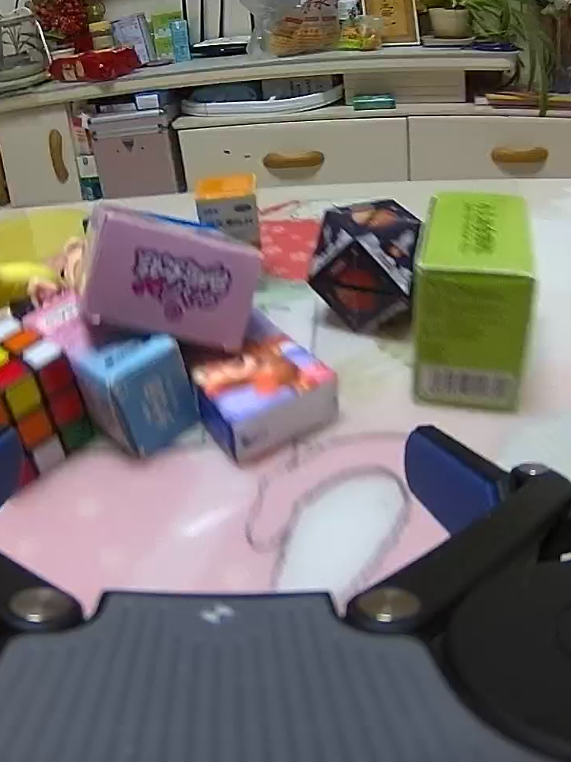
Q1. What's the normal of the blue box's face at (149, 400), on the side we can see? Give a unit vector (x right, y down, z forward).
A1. (0.66, 0.31, -0.69)

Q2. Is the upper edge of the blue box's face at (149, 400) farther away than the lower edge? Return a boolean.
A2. False

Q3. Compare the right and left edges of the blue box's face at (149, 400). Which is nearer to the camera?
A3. The left edge

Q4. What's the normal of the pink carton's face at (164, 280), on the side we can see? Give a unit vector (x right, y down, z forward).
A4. (0.30, 0.34, -0.89)

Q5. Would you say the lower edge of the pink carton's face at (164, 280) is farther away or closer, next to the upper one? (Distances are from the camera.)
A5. Farther away

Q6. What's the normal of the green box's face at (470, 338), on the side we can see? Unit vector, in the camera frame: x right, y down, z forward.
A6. (-0.32, 0.59, -0.75)

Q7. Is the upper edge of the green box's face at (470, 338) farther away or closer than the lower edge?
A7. Closer

